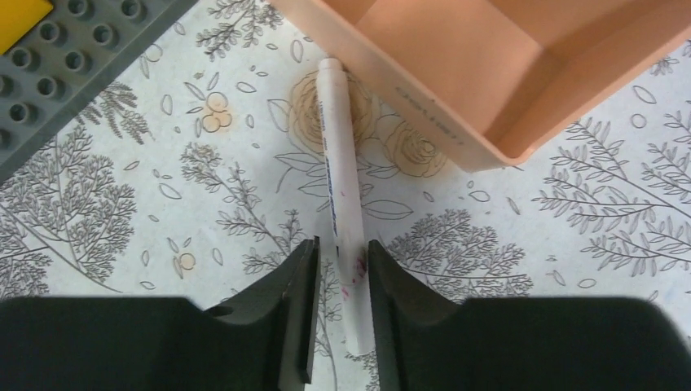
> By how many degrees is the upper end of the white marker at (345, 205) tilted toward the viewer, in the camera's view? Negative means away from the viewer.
4
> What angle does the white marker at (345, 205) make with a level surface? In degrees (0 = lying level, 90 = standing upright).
2 degrees
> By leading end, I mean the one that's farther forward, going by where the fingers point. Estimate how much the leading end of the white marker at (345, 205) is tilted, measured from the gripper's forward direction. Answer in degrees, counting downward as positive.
-42
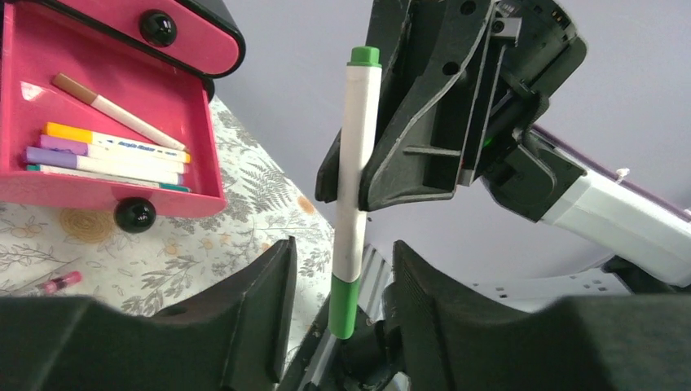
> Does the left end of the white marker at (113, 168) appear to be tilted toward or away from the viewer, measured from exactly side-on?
Toward
